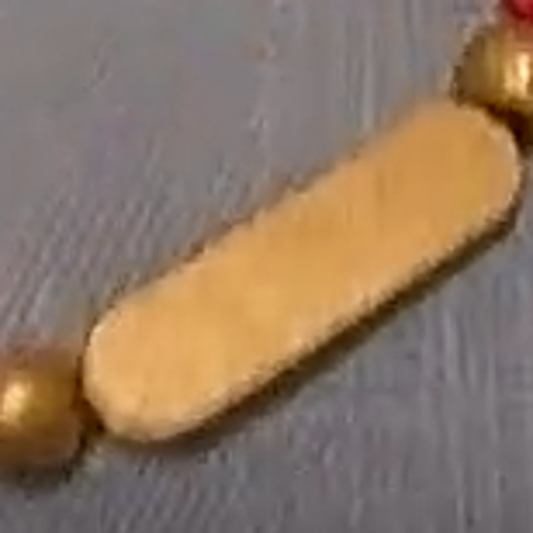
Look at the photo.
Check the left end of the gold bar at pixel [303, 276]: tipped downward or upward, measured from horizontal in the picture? down
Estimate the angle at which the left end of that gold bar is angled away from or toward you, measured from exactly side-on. 12 degrees toward
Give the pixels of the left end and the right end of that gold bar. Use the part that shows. [90, 412] and [511, 133]
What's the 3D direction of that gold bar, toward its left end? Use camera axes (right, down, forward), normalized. (-0.81, 0.55, -0.19)
